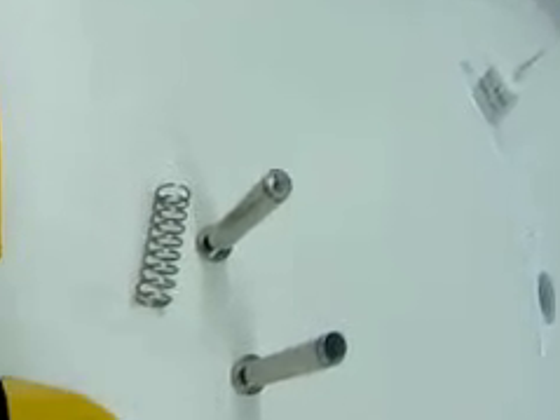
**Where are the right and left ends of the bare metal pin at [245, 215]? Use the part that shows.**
[287, 174] and [202, 254]

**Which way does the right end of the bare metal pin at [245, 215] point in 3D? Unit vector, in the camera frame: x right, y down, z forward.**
x=0.52, y=-0.42, z=-0.74

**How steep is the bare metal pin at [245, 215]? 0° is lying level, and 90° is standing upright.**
90°

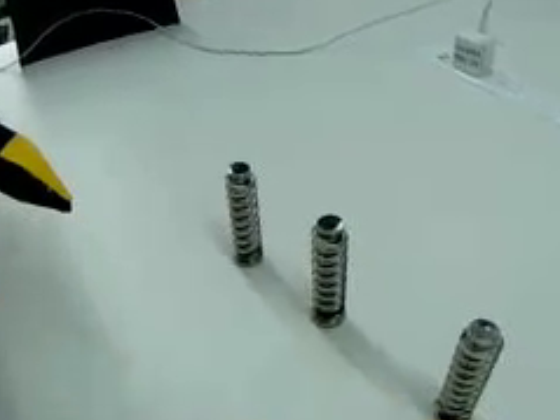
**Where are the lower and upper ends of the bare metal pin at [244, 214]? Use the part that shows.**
[250, 265] and [239, 162]

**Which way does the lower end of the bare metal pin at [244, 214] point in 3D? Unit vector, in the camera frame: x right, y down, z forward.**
x=0.04, y=0.78, z=0.62

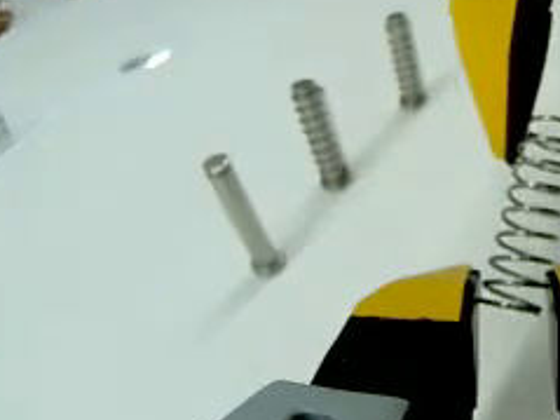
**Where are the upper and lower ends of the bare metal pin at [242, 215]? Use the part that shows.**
[212, 155] and [275, 273]

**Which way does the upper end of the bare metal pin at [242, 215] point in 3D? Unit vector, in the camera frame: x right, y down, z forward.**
x=-0.33, y=-0.71, z=-0.62

